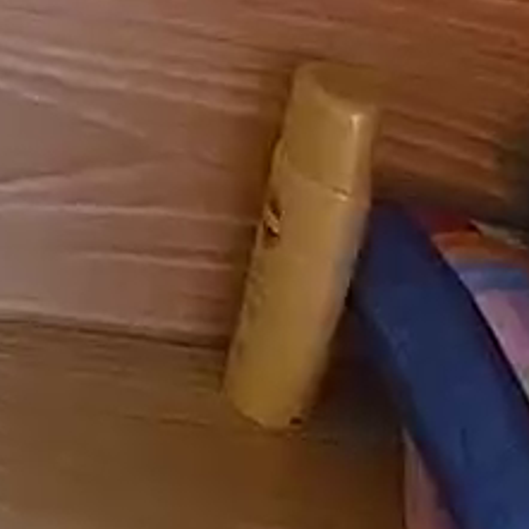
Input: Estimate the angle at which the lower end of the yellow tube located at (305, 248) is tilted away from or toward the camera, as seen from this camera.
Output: 21 deg away from the camera.
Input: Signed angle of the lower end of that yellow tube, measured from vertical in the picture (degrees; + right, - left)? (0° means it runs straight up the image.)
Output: -13
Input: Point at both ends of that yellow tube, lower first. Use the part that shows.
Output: (262, 428) and (342, 66)
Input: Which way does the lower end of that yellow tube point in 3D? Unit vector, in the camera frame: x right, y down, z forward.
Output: x=-0.22, y=0.90, z=0.37
